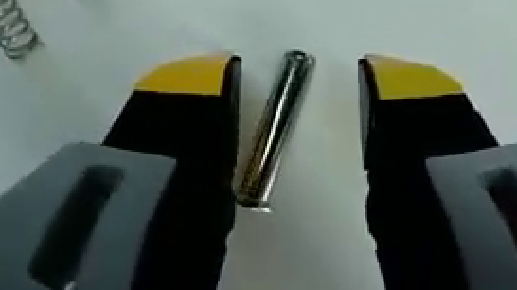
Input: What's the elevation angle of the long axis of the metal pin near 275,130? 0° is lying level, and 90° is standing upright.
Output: 2°
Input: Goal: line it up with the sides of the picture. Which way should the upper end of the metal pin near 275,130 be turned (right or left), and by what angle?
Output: turn it 20° left
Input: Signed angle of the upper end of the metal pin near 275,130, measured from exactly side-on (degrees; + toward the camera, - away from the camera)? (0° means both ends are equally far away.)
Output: -6
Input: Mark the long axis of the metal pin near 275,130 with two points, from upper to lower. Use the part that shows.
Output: 302,51 and 246,207
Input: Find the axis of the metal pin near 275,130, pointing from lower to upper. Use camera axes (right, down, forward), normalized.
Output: x=0.33, y=-0.94, z=0.05
